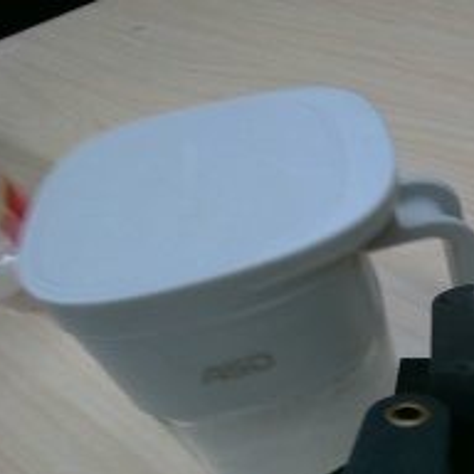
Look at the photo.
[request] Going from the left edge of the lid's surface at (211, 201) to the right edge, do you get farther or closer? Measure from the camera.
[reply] Closer
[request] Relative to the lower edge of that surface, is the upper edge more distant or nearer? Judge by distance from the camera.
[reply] More distant
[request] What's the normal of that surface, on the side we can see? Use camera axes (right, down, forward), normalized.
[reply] x=-0.31, y=-0.73, z=-0.61
